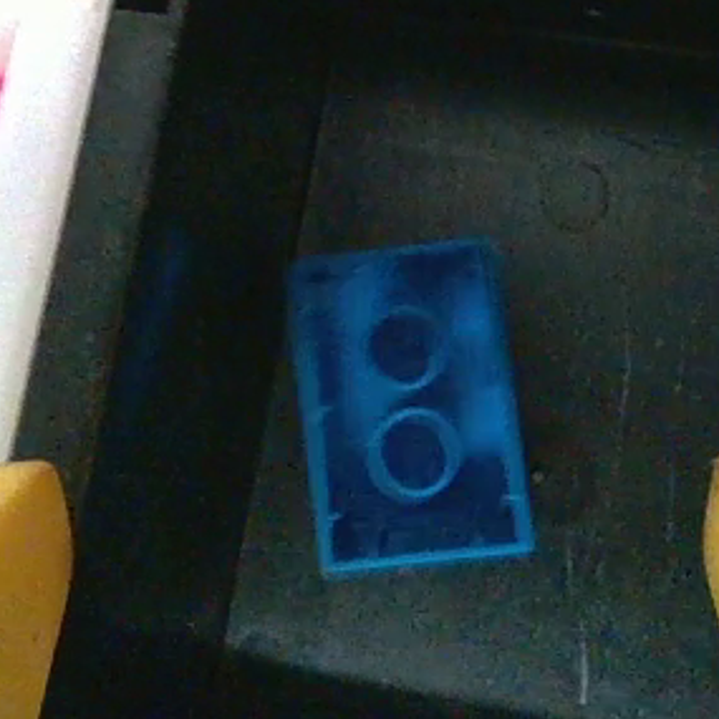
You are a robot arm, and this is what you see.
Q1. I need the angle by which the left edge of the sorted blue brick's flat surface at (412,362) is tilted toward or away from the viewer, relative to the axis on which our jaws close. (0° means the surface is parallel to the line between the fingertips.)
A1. Away from the viewer by 8°.

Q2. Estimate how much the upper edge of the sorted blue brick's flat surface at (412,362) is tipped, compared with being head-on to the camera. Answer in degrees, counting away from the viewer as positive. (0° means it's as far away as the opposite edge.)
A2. -1

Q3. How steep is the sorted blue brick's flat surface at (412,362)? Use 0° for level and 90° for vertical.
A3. 1°.

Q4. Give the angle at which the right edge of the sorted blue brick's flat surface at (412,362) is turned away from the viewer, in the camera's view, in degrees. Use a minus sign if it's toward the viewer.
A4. -6

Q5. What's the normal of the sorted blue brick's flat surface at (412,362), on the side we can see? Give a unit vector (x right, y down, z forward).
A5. [-0.15, 0.02, -0.99]

